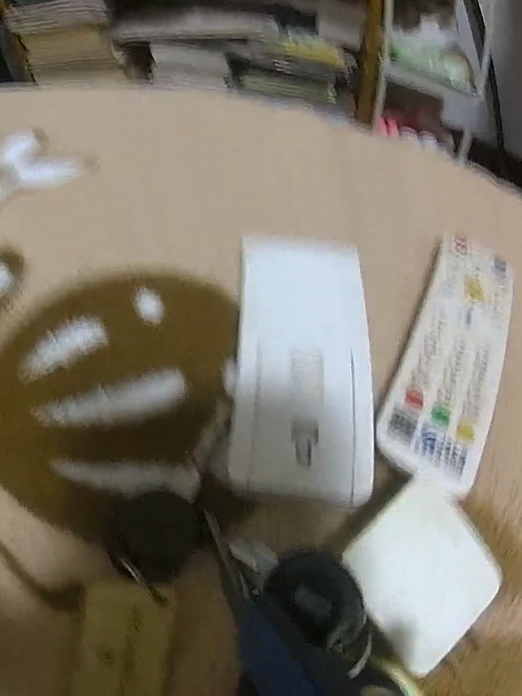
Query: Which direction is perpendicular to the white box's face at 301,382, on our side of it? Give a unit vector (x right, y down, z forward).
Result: x=0.08, y=-0.55, z=-0.83
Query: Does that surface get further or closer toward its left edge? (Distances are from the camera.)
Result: closer
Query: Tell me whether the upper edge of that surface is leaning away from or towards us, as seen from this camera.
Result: away from us
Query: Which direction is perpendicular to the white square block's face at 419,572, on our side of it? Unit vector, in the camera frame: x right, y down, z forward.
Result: x=0.09, y=-0.58, z=-0.81
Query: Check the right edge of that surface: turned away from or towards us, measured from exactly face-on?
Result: away from us
